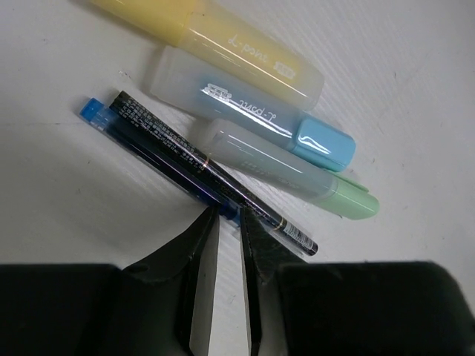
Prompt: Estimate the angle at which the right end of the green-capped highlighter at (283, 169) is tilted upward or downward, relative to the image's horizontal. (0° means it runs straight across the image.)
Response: 25° downward

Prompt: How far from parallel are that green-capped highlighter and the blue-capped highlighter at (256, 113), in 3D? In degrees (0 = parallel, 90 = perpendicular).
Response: 4°

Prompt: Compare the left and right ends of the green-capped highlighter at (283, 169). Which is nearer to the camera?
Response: the left end

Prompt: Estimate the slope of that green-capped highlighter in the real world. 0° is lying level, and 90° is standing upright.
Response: 0°

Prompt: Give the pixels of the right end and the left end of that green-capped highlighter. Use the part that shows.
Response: (376, 213) and (196, 128)

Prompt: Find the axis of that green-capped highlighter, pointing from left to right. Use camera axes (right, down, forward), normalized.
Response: x=0.83, y=0.34, z=0.44

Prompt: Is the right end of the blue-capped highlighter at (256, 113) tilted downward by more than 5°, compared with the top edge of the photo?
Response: yes

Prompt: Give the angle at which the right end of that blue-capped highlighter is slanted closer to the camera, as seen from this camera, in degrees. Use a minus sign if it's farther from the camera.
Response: -25

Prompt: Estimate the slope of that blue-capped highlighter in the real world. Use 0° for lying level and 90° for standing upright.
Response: 3°

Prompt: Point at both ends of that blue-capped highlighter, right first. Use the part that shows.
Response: (351, 159) and (158, 66)

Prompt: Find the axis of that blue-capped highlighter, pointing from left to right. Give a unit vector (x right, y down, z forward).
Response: x=0.87, y=0.31, z=0.39

